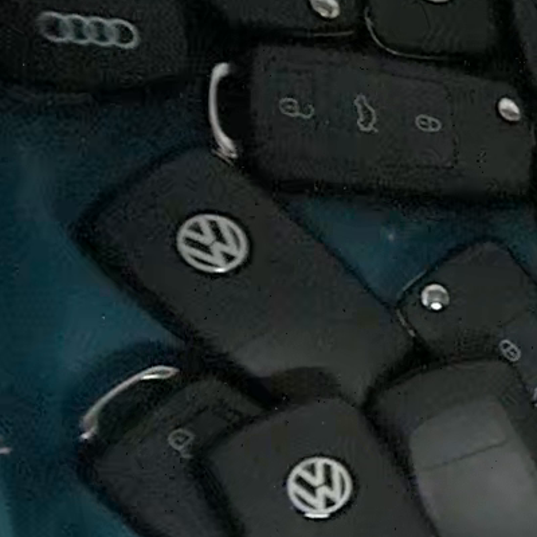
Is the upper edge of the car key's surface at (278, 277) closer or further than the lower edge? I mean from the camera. further
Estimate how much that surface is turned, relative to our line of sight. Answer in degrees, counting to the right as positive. 13
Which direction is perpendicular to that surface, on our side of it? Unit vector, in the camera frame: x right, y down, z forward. (0.21, -0.24, -0.95)
